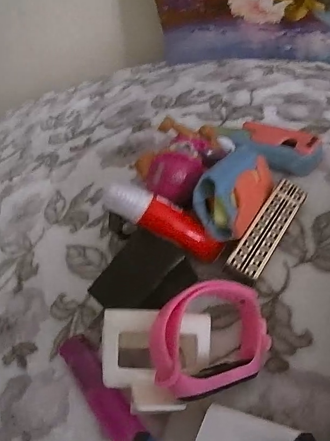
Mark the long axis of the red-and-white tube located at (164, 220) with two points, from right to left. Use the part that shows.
(220, 253) and (107, 189)

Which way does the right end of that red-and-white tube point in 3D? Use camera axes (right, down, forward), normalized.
x=0.86, y=0.51, z=0.05

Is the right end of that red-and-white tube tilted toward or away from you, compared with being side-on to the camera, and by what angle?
away by 3 degrees

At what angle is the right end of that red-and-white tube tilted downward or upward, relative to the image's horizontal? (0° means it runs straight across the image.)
down by 30 degrees

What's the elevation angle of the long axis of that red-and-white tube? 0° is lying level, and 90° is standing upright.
41 degrees

